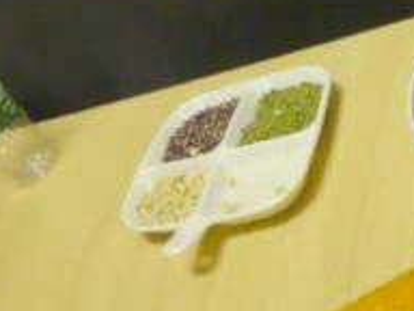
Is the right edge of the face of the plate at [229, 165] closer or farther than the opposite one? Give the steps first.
Normal (right, down, forward): [-0.54, -0.70, -0.46]
Result: closer
